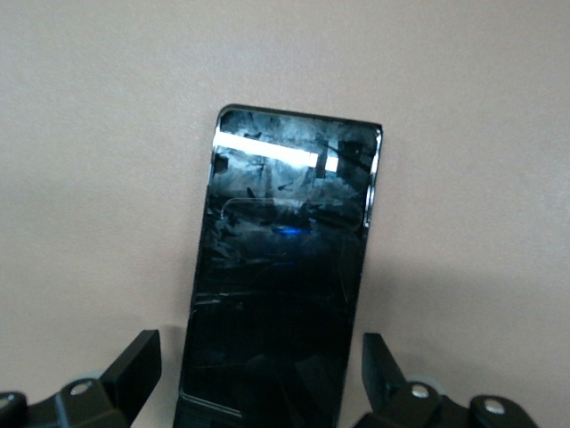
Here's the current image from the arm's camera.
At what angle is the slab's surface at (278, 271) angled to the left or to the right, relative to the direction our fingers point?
left by 3 degrees

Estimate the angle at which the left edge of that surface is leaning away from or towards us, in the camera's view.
away by 4 degrees

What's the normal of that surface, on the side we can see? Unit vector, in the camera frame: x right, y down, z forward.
x=-0.05, y=0.00, z=-1.00

